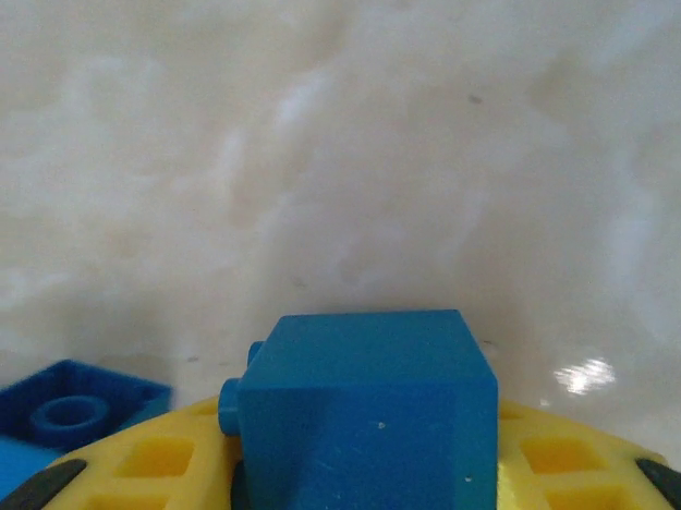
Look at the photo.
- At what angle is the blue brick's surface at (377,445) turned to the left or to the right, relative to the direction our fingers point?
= left by 2°
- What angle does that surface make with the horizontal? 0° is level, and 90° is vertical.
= 7°
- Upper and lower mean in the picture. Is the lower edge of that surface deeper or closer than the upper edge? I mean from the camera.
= deeper
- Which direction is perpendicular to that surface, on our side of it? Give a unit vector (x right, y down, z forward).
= x=-0.04, y=0.10, z=-0.99
